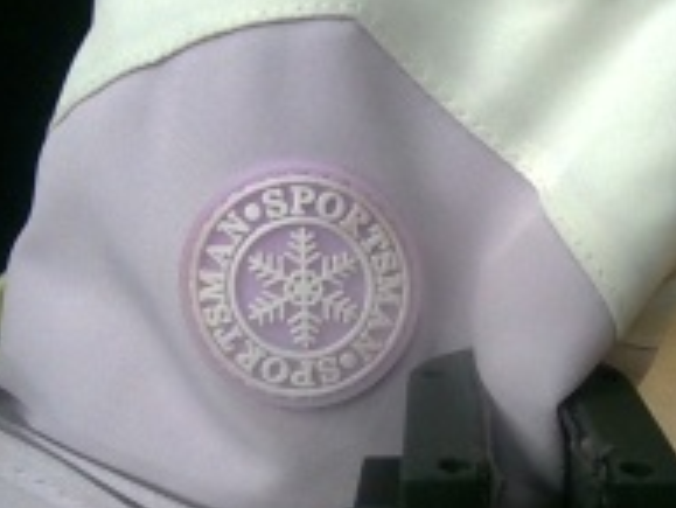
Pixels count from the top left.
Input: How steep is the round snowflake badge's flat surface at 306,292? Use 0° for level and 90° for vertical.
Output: 52°.
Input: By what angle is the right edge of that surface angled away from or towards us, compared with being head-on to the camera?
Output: 10° towards us.
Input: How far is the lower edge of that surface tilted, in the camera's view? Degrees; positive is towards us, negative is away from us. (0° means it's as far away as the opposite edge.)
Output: -5
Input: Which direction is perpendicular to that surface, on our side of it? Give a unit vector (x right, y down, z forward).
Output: [-0.13, 0.04, -0.99]
